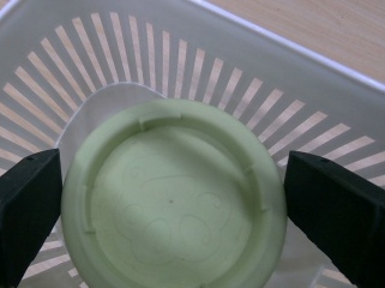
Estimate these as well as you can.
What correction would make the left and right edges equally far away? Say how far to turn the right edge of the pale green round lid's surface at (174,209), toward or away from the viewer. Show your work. Normal (right, down, forward): (0.12, -0.32, -0.94)
Result: turn it toward the viewer by 4 degrees
